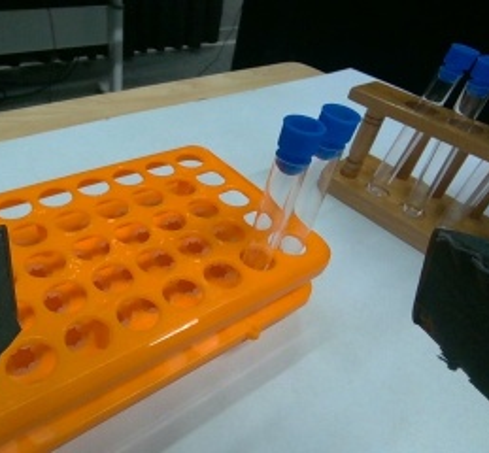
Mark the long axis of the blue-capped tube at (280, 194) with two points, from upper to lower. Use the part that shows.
(306, 116) and (255, 269)
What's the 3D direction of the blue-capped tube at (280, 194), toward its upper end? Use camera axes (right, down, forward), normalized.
(0.19, -0.71, -0.68)
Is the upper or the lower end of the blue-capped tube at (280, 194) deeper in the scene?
Lower.
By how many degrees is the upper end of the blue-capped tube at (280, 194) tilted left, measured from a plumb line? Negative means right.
0
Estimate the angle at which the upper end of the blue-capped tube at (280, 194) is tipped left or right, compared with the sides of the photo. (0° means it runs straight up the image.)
Right by 18 degrees.
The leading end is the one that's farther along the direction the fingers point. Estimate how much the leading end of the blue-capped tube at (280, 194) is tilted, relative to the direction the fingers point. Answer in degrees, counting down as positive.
64
